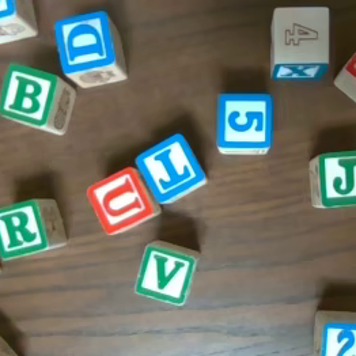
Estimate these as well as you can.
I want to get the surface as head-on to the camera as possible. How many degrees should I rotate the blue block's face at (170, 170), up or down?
Turn it 5° down
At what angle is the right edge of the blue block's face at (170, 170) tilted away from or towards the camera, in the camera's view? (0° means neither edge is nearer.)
9° towards
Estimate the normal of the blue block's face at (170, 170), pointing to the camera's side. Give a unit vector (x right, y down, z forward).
(-0.15, -0.07, -0.99)
